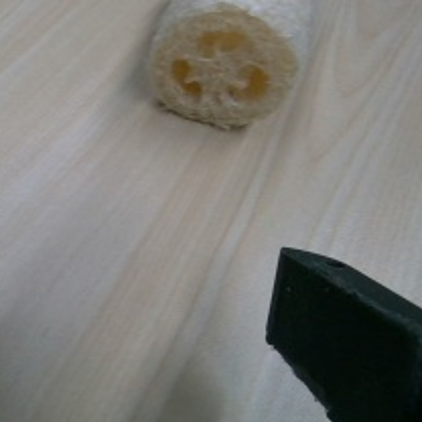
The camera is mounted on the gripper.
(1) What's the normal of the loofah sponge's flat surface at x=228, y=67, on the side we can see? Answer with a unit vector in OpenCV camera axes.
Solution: x=-0.20, y=0.81, z=-0.55
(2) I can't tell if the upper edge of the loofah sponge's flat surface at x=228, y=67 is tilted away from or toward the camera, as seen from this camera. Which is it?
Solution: toward
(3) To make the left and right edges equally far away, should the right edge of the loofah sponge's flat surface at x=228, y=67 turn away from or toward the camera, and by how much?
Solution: turn it 11 degrees away from the camera
